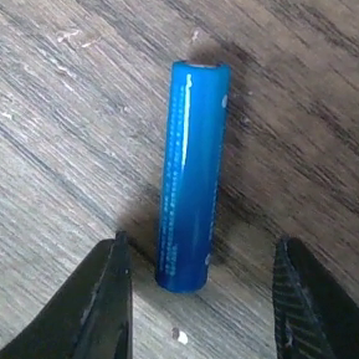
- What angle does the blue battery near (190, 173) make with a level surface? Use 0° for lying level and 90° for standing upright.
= 1 degree
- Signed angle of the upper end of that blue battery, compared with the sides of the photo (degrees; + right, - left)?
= 6
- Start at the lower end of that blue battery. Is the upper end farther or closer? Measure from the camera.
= closer
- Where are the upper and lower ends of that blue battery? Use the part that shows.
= (201, 63) and (179, 292)
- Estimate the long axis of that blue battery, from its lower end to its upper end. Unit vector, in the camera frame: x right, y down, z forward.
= x=0.08, y=-0.93, z=-0.35
